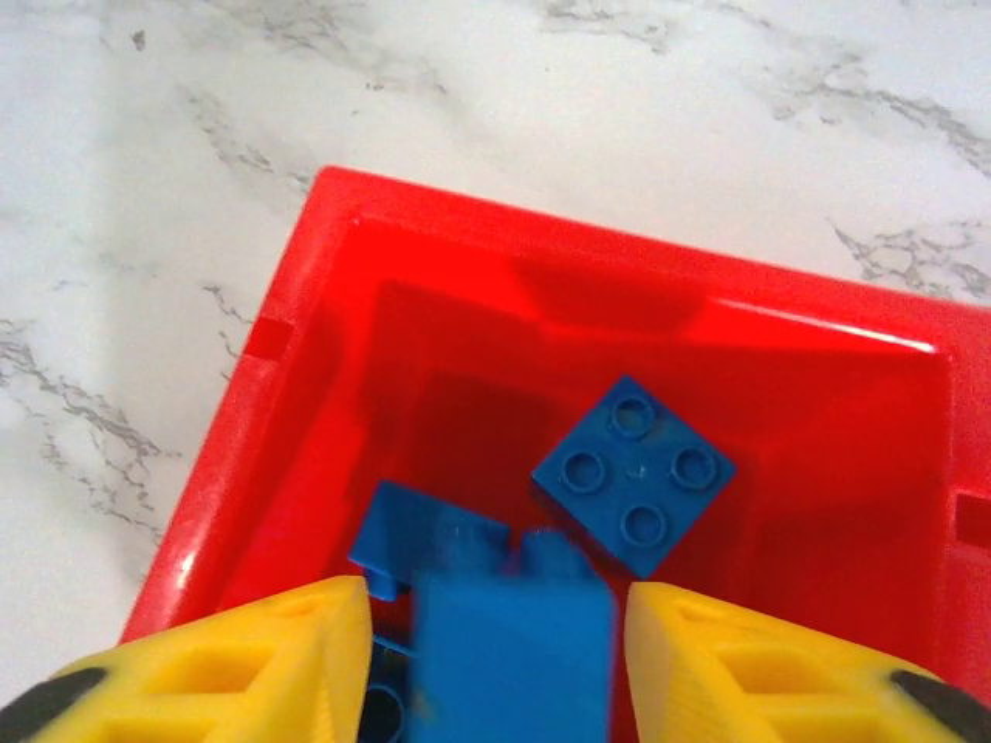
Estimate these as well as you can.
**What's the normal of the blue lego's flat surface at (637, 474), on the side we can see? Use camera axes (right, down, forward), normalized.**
[-0.06, -0.24, -0.97]

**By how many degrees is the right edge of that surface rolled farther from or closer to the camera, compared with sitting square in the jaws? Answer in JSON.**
{"direction": "closer", "degrees": 3}

